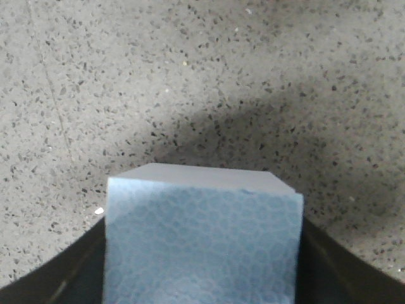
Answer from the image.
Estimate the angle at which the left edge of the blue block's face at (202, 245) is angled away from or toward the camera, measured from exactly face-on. 2° away
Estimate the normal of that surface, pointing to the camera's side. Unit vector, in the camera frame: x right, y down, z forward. (-0.04, 0.01, -1.00)
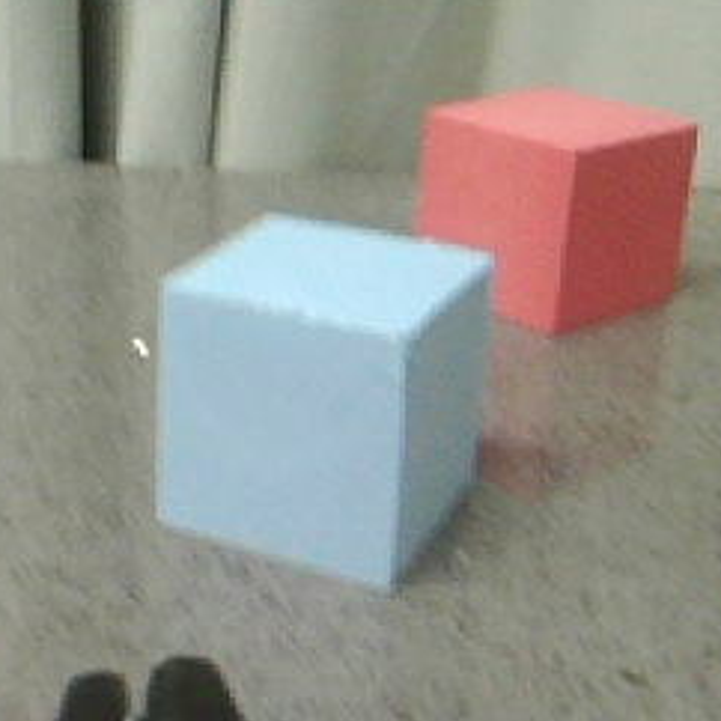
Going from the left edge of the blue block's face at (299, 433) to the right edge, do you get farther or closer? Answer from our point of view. closer
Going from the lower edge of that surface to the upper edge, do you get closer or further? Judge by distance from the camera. closer
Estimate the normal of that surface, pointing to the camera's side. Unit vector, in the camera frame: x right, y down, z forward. (-0.38, 0.32, -0.87)
